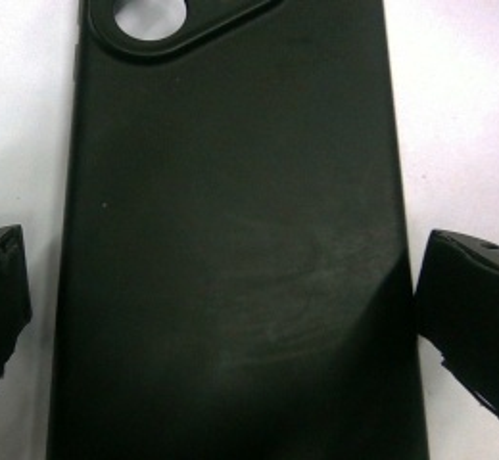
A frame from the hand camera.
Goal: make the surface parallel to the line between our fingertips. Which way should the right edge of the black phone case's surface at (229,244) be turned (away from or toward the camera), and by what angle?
Turn it toward the camera by 1°.
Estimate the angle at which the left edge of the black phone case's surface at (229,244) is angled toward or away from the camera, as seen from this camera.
Toward by 7°.
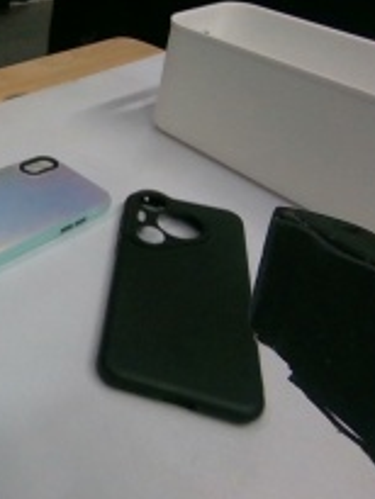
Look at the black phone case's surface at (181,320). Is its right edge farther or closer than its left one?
Farther.
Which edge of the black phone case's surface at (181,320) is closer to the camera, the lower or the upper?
Lower.
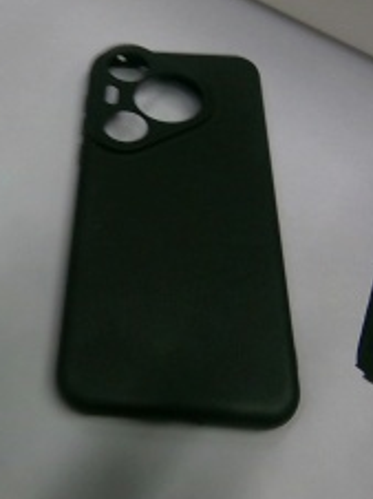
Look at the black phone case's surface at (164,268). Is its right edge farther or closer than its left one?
Farther.
